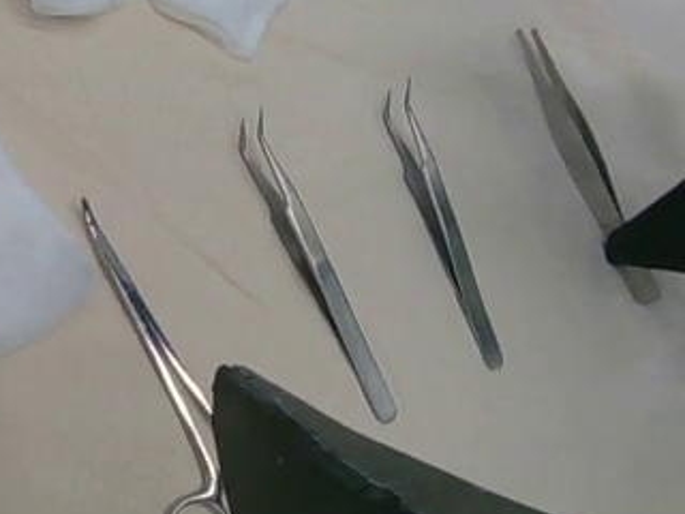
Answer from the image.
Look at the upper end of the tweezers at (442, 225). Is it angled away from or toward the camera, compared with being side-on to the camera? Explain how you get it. Ends: upper (390, 88); lower (496, 369)
Axis, lower to upper (right, down, forward): (-0.30, -0.94, 0.15)
Result: Away from the camera.
